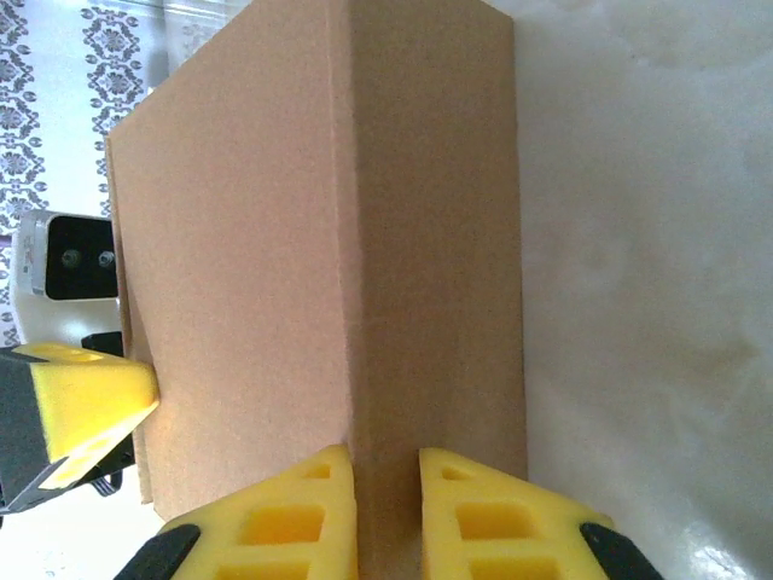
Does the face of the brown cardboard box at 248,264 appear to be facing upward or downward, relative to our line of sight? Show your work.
Normal (right, down, forward): [-0.73, 0.10, -0.67]
Result: downward
